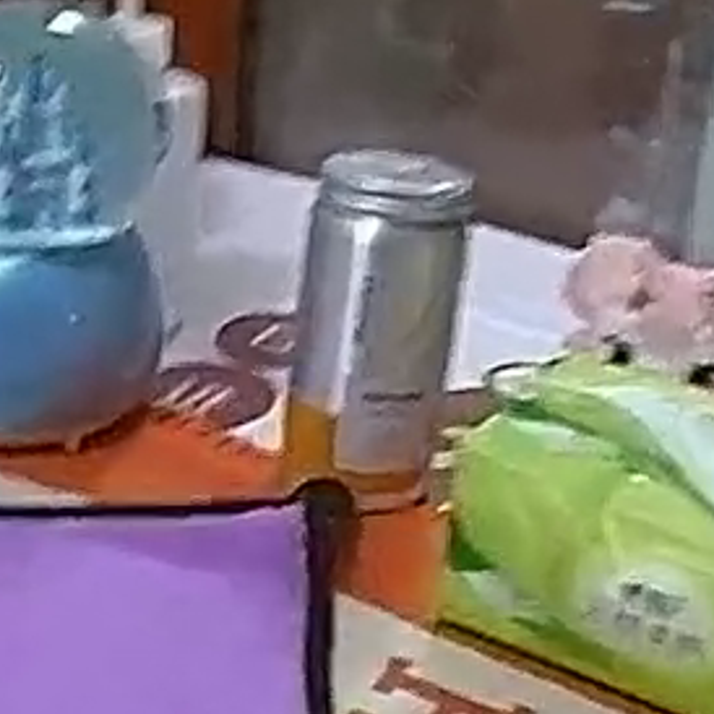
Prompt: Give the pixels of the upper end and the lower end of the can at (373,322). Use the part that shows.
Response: (402,152) and (345,493)

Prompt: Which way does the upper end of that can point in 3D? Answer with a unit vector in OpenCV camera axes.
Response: (0.16, -0.95, -0.28)

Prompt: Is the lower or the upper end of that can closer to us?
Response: The upper end

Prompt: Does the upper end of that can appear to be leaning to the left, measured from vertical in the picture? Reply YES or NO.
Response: NO

